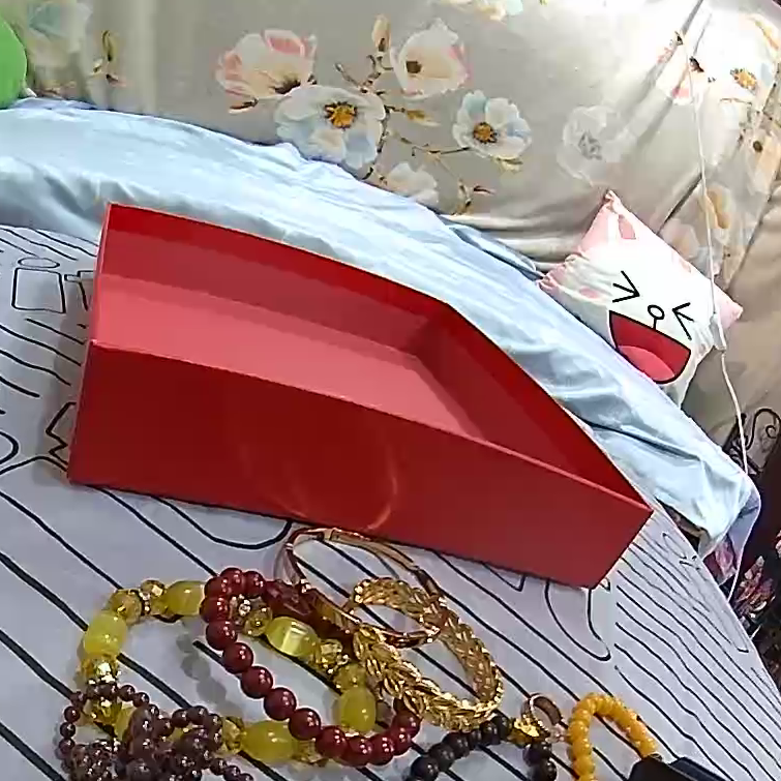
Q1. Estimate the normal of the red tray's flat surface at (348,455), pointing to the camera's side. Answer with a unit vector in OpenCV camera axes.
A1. [0.32, 0.49, -0.81]

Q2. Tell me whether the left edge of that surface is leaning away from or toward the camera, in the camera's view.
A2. Toward.

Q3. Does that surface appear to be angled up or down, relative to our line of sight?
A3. Down.

